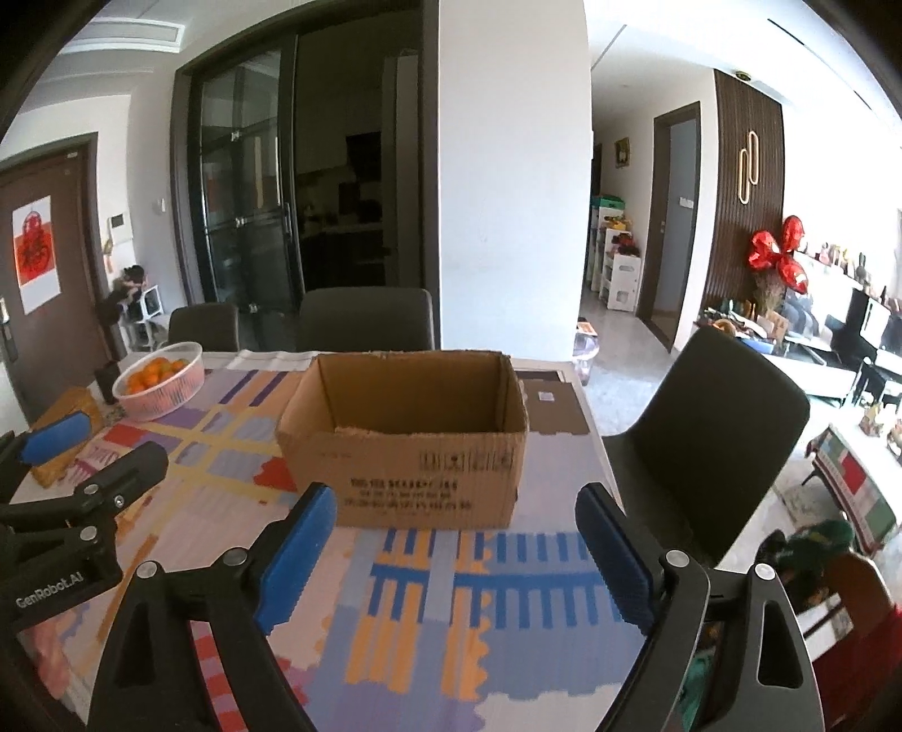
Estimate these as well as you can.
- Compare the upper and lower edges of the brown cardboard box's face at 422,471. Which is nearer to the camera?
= the upper edge
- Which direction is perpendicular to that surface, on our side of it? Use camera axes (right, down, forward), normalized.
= [-0.01, 0.52, -0.85]
